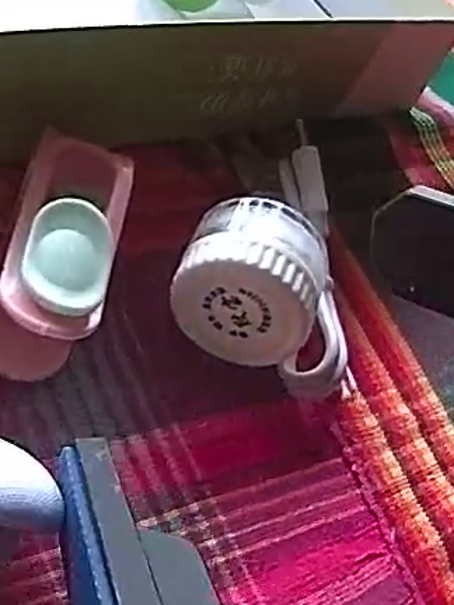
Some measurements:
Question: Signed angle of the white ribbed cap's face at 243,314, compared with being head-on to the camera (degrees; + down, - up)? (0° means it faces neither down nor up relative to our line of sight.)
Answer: 41

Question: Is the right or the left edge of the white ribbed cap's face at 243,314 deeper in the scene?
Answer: The left edge

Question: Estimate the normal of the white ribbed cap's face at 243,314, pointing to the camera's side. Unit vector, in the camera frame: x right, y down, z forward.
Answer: [-0.26, 0.63, -0.73]

